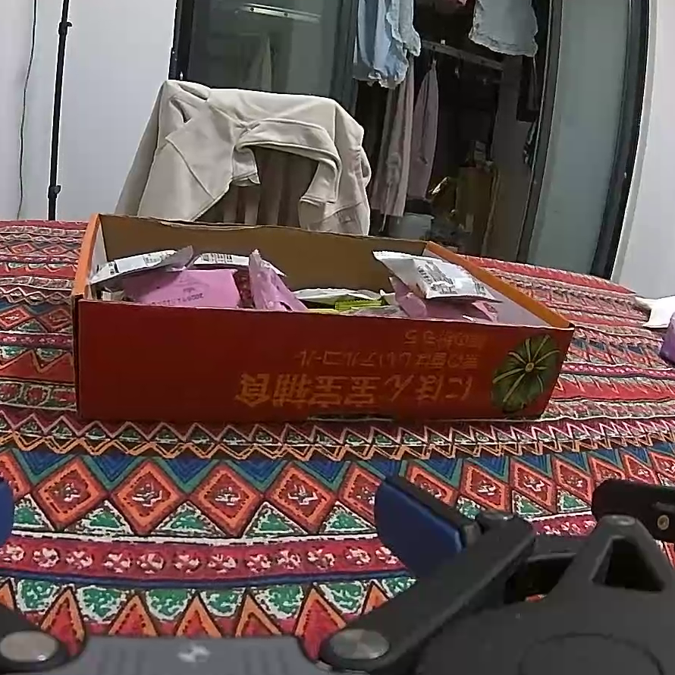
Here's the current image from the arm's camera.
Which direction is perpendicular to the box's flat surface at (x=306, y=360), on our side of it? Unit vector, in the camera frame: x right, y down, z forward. x=0.33, y=0.45, z=-0.83
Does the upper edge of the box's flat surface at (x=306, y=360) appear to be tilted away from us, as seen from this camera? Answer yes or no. no
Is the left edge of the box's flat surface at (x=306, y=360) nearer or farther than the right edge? nearer
